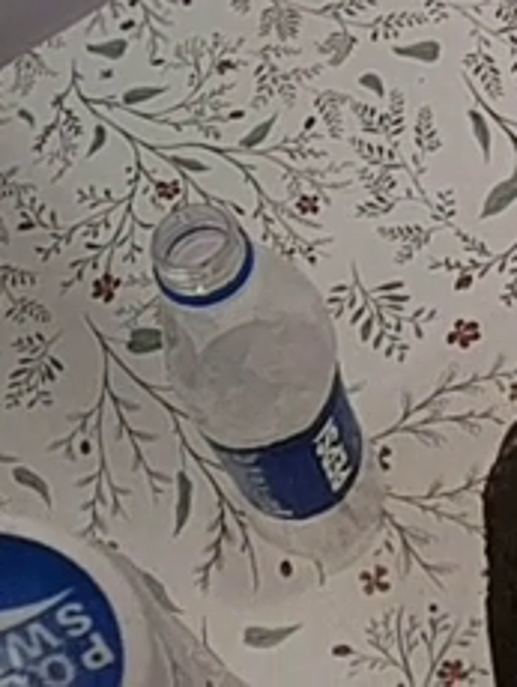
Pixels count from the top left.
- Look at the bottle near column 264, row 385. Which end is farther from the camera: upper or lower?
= the lower end
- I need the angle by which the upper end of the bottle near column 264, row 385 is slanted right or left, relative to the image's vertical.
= left by 22 degrees
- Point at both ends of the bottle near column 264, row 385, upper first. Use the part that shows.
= column 191, row 204 and column 338, row 566
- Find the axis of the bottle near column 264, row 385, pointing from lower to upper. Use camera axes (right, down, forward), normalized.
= (-0.23, -0.60, -0.77)
